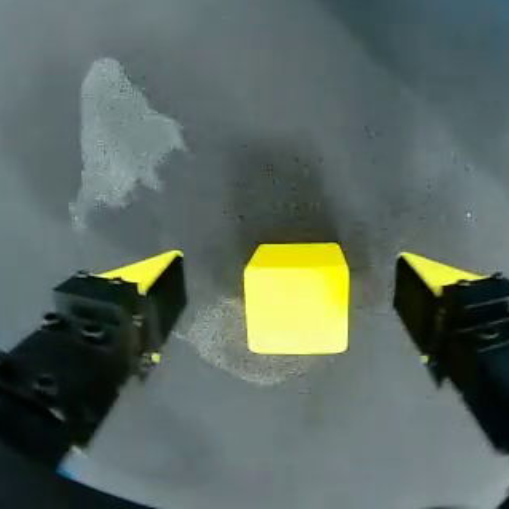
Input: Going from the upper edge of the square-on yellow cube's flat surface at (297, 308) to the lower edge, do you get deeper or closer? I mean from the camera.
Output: deeper
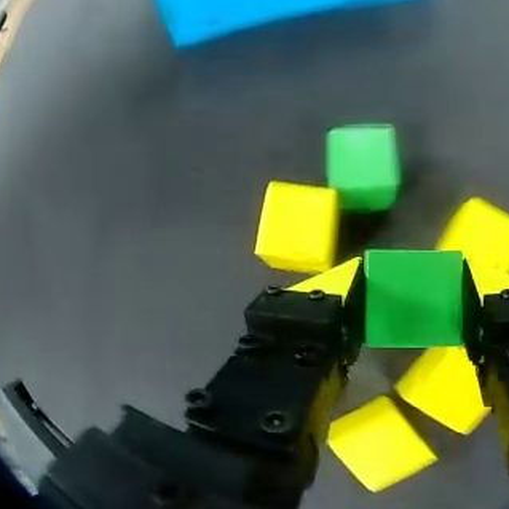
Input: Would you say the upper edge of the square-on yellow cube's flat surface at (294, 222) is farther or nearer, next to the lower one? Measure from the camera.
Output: farther
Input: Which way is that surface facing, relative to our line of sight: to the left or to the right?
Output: to the left
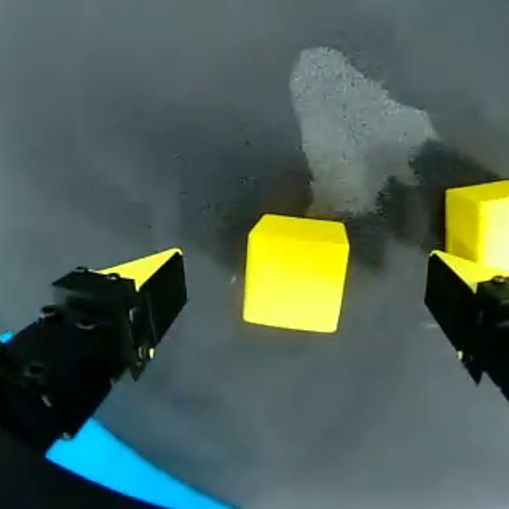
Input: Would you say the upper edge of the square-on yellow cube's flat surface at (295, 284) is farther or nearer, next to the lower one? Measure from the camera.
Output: nearer
